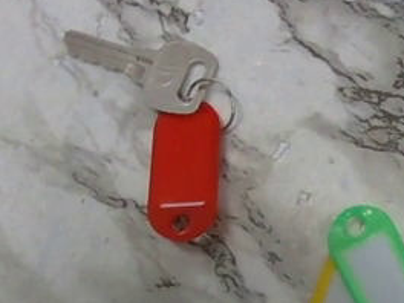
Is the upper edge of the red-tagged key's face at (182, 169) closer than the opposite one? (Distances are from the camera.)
no
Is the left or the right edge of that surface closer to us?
the right edge
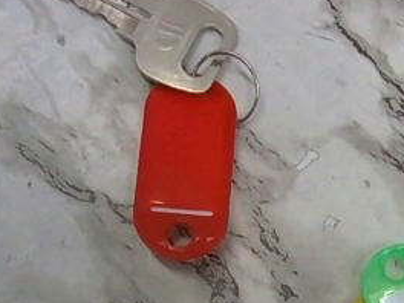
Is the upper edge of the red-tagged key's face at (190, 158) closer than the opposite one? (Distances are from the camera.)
no
